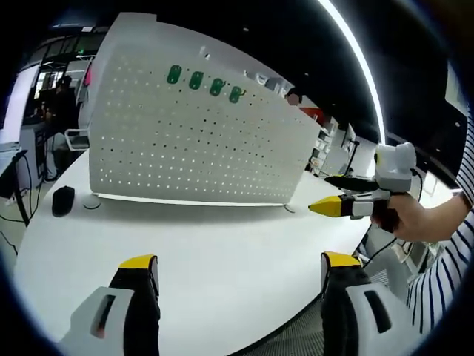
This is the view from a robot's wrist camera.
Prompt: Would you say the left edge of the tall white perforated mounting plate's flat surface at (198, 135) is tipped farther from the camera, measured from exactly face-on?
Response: no

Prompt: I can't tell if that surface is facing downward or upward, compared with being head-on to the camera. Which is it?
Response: down

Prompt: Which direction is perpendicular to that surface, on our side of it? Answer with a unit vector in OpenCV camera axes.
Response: x=0.45, y=0.43, z=-0.78

